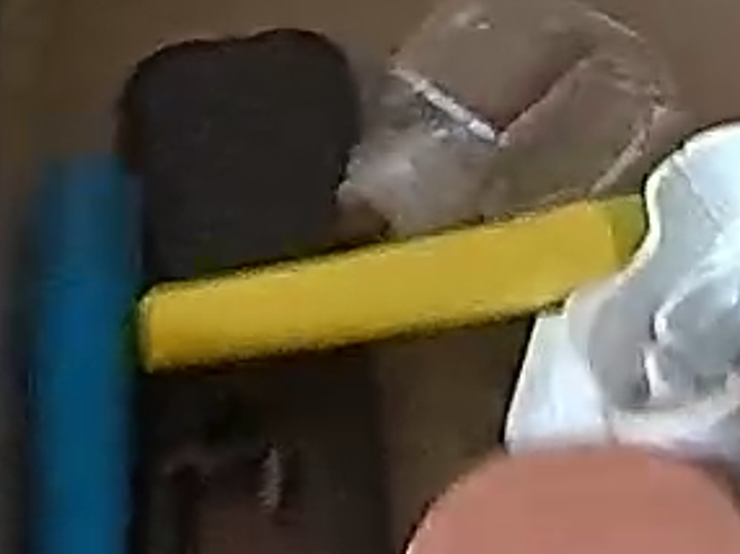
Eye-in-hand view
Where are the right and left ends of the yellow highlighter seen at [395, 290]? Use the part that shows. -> [653, 232] and [135, 337]
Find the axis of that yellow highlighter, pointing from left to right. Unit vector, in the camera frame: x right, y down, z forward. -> (0.98, -0.20, 0.06)
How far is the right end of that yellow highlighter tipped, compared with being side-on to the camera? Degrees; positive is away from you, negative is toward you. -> 4
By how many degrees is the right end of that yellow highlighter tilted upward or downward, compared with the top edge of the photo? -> 11° up
